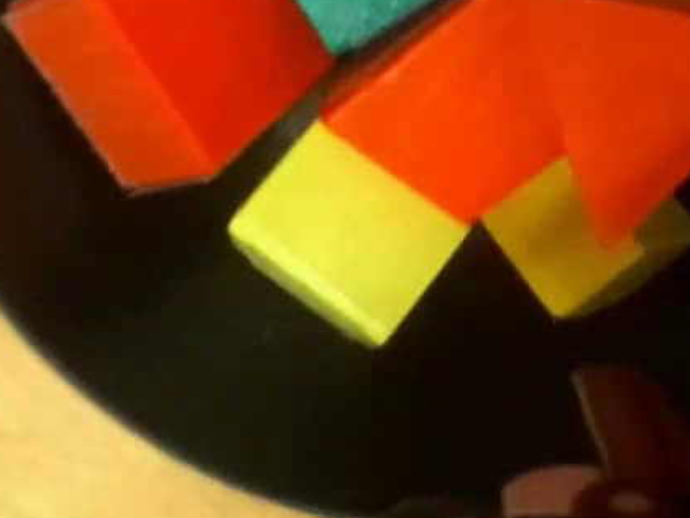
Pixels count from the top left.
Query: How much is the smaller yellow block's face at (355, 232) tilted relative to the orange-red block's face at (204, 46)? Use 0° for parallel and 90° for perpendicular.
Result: 37°
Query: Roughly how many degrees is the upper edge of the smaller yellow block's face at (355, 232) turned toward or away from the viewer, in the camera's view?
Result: toward by 3°
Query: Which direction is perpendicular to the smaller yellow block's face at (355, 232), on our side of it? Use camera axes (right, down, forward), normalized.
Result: (-0.01, 0.07, -1.00)
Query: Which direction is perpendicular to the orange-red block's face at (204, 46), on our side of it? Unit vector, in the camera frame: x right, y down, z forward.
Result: (0.60, 0.11, -0.80)
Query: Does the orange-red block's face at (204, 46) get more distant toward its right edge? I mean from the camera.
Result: yes
